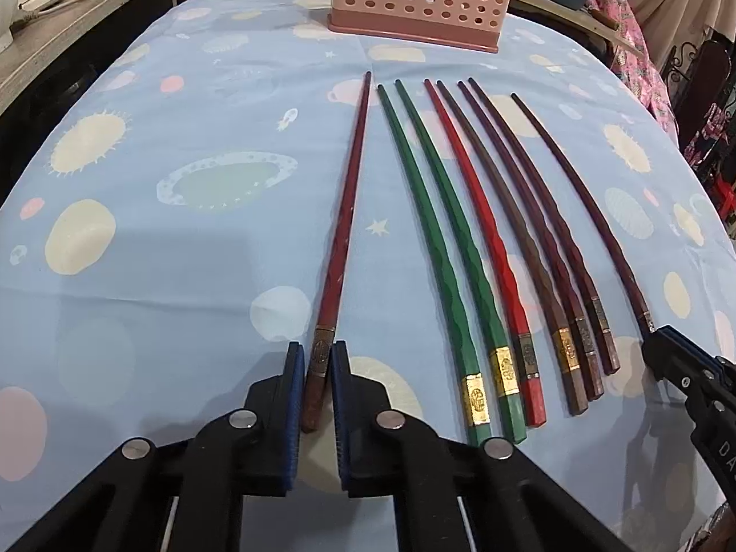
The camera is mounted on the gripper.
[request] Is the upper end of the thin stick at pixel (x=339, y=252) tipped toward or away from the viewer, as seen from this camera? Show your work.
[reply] Ends: upper (x=369, y=71); lower (x=305, y=432)
Axis, lower to upper (right, down, forward): x=0.11, y=-0.86, z=0.50
Result: away
